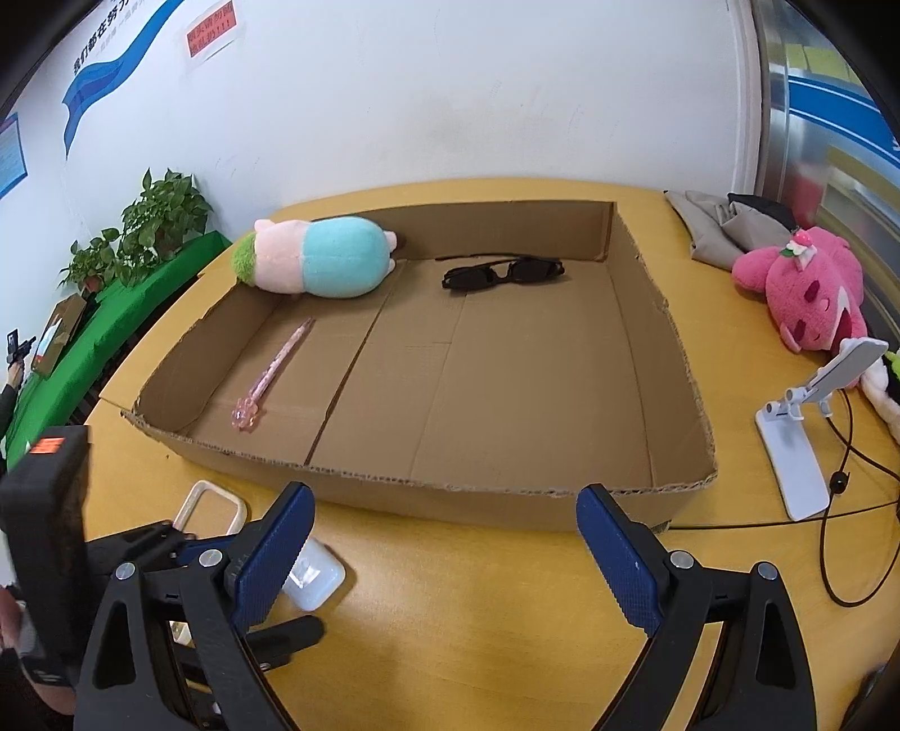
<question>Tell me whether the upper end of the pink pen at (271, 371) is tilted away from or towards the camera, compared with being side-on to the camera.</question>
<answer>Away.</answer>
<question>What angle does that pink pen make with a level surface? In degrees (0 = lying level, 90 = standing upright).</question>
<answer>0 degrees.</answer>
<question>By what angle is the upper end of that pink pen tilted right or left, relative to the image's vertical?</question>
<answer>35 degrees right.</answer>
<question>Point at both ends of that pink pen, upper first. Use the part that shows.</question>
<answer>(311, 317) and (235, 427)</answer>
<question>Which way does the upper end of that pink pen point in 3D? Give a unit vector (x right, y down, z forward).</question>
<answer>x=0.28, y=-0.72, z=0.63</answer>
